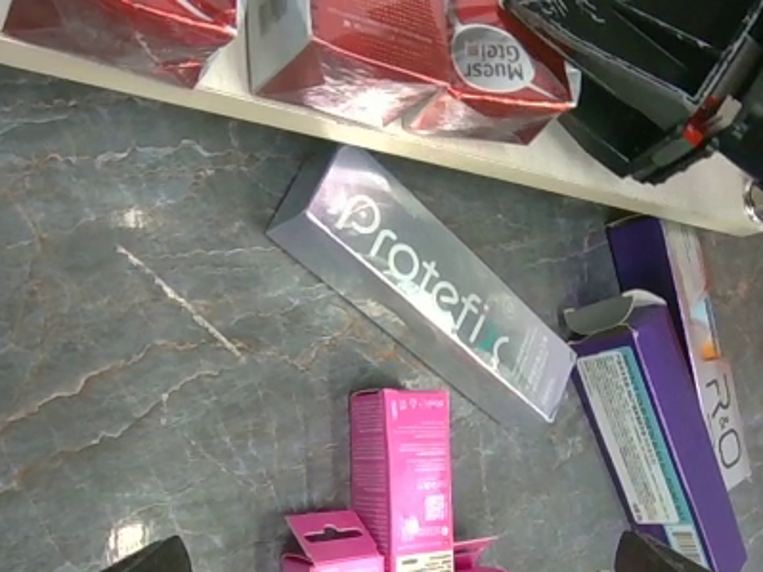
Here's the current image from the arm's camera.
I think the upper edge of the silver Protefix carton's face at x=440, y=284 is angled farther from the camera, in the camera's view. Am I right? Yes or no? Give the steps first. Normal (right, down, forward): [0.59, -0.18, -0.79]
Result: yes
